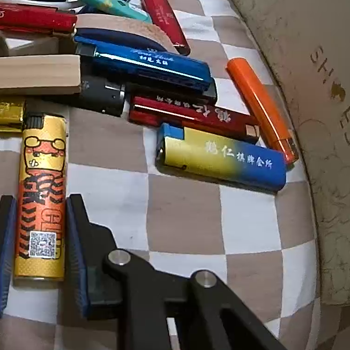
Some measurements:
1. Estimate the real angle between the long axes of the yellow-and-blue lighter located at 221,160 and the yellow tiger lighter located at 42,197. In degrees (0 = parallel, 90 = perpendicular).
74 deg
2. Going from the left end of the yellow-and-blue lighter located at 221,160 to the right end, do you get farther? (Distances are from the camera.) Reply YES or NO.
YES
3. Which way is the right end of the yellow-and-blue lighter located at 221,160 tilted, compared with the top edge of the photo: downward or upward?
down
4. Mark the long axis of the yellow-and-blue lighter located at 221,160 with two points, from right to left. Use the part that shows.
286,178 and 155,142
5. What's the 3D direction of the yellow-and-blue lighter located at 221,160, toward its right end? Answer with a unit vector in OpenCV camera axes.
[0.93, 0.24, 0.27]
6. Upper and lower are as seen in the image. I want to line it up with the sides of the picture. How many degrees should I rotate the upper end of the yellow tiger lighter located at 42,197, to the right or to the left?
turn it 3 deg left
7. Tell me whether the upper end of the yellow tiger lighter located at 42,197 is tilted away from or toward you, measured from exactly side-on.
away
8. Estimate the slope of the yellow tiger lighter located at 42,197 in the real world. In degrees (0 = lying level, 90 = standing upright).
2 deg
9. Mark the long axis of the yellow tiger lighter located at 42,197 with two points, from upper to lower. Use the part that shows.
45,112 and 38,280
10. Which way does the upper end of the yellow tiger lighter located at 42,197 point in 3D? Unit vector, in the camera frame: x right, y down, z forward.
[-0.14, -0.95, 0.29]
